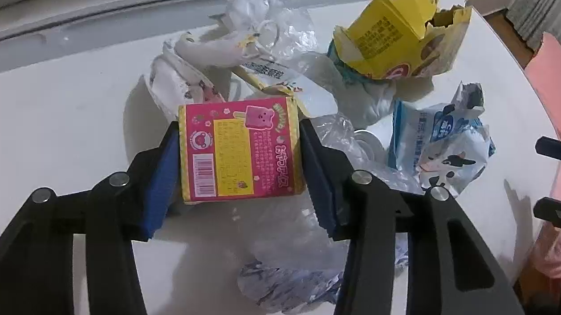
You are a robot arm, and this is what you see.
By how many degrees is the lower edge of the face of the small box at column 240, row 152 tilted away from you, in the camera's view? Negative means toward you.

-3

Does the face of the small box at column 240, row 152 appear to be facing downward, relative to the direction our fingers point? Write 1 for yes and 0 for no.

0

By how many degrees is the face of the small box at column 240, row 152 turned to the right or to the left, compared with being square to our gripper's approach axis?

7° left

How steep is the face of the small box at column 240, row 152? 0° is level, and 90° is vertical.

21°

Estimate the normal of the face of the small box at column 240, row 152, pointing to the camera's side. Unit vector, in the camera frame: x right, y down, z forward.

[0.07, -0.03, -1.00]

